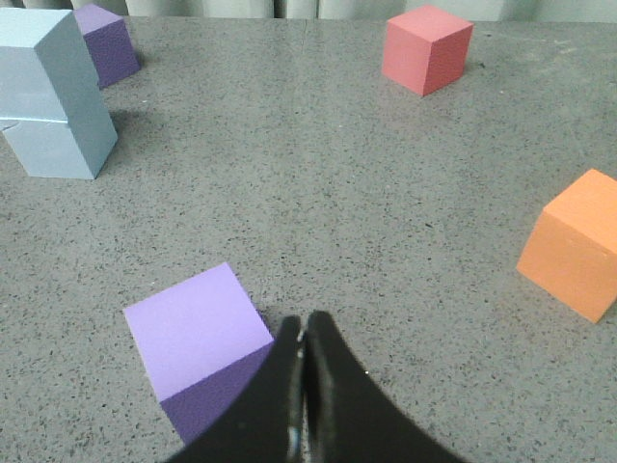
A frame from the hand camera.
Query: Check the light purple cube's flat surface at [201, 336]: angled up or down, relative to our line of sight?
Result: Up
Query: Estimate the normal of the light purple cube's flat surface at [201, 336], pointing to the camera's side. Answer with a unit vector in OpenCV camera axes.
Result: x=0.00, y=-0.66, z=-0.76
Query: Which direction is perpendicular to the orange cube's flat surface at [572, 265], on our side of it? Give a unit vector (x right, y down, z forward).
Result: x=-0.77, y=0.48, z=-0.43
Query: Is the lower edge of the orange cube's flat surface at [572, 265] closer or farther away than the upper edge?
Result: Farther away
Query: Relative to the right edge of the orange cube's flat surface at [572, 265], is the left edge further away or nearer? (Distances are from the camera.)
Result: Further away
